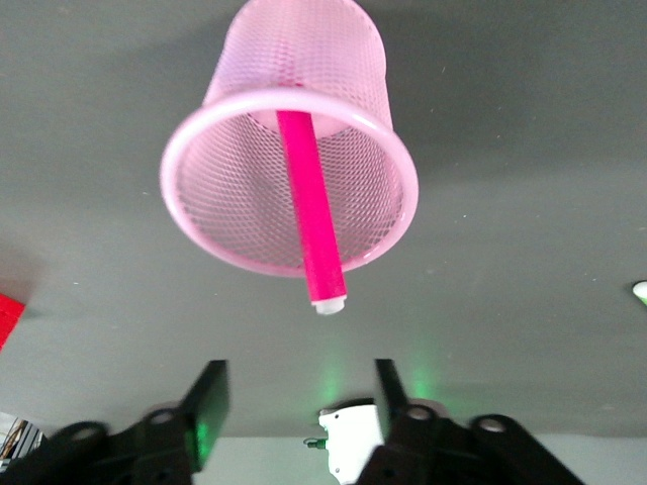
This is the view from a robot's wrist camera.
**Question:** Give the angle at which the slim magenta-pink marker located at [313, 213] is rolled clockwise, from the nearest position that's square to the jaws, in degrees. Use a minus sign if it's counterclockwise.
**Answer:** -9

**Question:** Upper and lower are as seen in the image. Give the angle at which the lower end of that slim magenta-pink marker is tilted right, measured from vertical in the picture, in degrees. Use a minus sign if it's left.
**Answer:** 10

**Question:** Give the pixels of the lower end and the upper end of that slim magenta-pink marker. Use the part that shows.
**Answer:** [330, 314] and [295, 108]

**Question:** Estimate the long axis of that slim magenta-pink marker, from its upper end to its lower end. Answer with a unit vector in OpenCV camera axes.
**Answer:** x=0.17, y=0.99, z=-0.03

